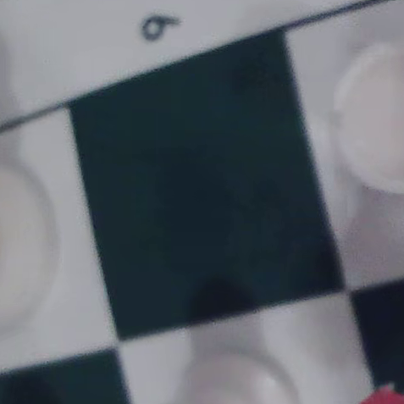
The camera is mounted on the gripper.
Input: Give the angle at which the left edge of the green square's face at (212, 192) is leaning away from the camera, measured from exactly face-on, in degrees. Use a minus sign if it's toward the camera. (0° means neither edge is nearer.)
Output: 24
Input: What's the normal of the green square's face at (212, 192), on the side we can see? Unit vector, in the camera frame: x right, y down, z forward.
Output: (-0.41, 0.00, -0.91)
